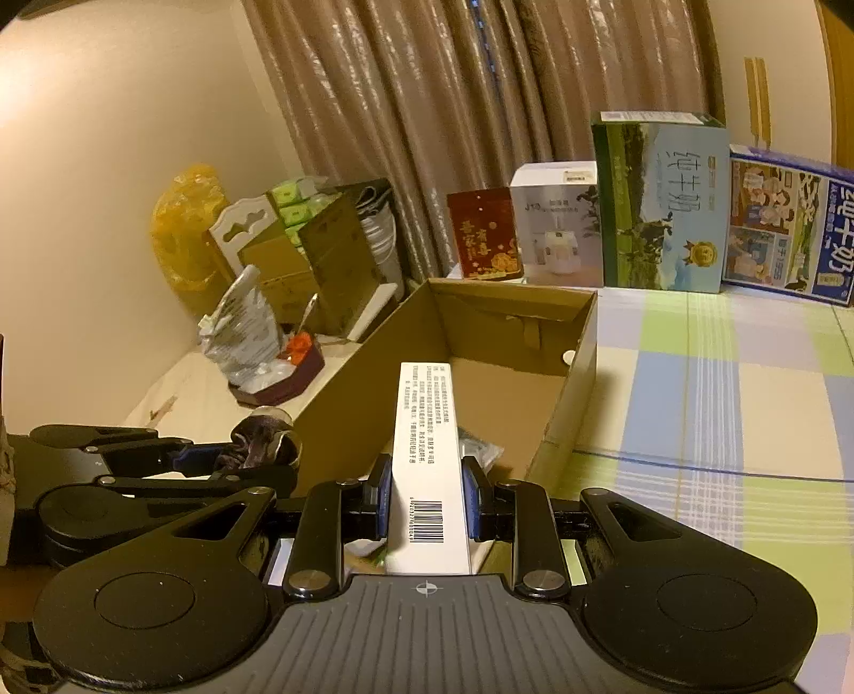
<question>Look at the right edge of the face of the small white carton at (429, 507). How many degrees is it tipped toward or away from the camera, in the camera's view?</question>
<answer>0 deg.</answer>
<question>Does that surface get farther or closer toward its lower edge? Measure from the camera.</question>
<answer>Closer.</answer>
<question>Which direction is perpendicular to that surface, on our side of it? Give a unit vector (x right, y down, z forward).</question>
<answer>(0.00, -0.83, -0.55)</answer>
